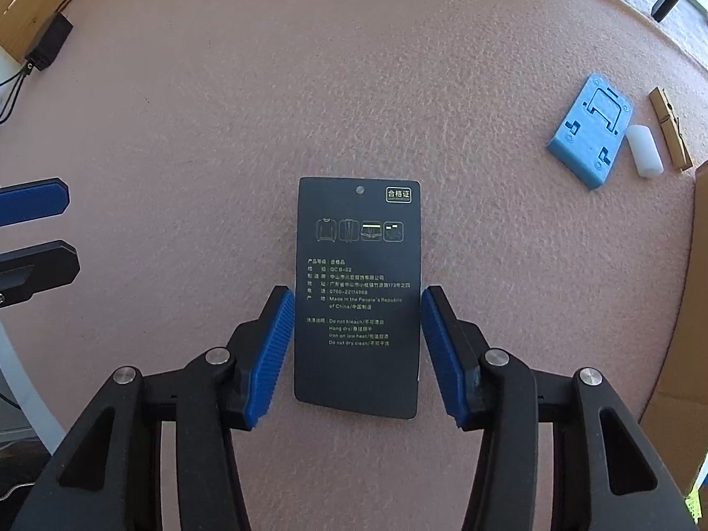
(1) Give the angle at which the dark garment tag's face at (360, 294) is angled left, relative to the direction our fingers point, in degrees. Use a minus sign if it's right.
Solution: 3
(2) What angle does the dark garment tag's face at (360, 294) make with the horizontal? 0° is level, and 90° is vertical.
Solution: 3 degrees
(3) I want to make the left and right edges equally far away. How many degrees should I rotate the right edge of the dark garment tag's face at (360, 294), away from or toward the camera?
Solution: Turn it 1 degree away from the camera
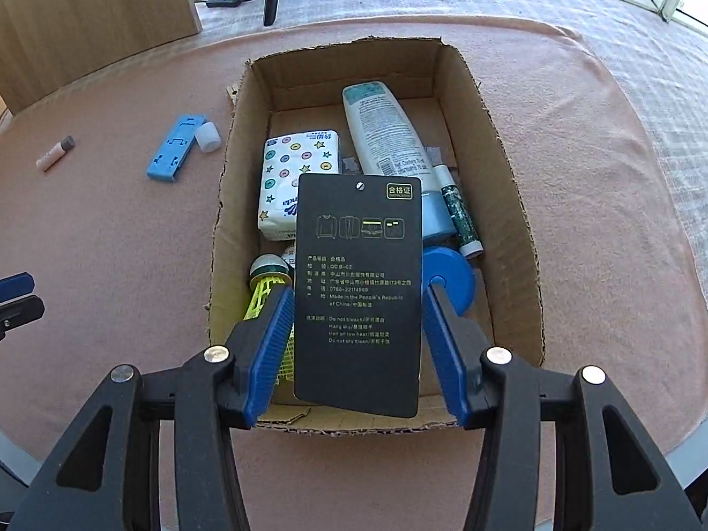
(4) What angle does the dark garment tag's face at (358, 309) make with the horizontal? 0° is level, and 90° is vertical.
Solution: 8 degrees
